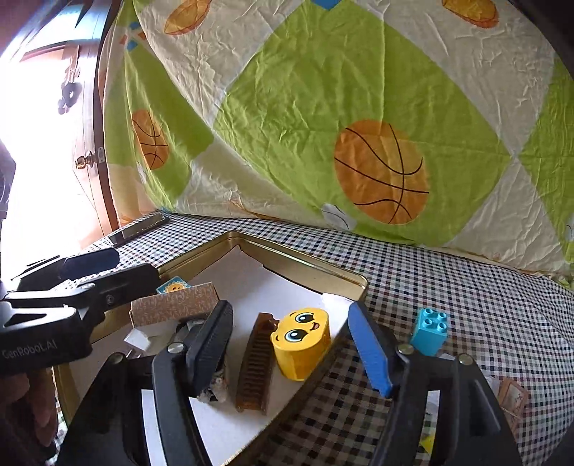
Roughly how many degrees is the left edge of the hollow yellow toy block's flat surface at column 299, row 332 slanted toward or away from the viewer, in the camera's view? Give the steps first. Normal (right, down, forward): [-0.11, -0.95, -0.30]
Result: 7° away.
